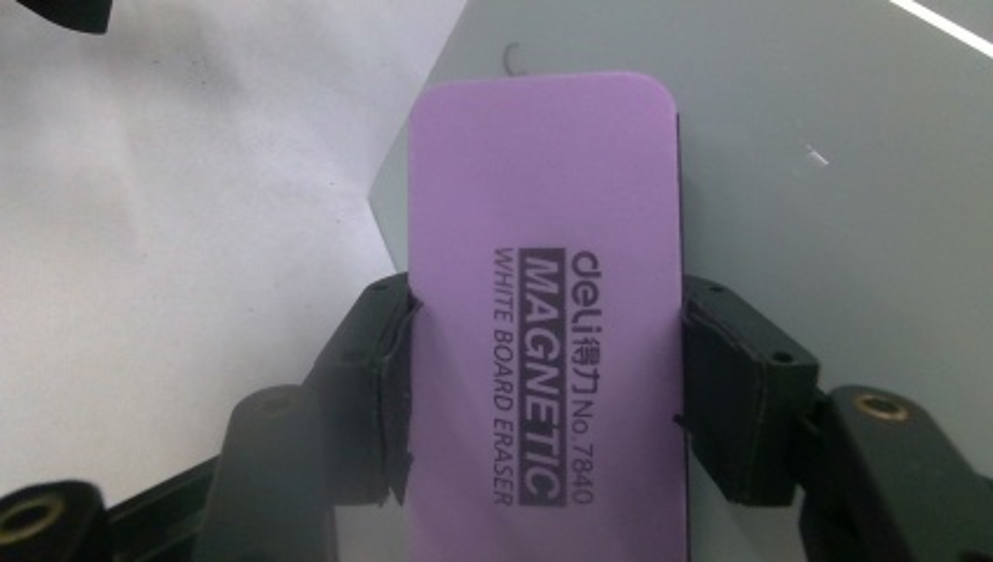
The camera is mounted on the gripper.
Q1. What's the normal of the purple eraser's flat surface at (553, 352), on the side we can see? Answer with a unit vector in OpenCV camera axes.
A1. x=-0.14, y=-0.03, z=-0.99

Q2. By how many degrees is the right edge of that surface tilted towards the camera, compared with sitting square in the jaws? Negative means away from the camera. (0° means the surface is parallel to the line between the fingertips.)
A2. 8

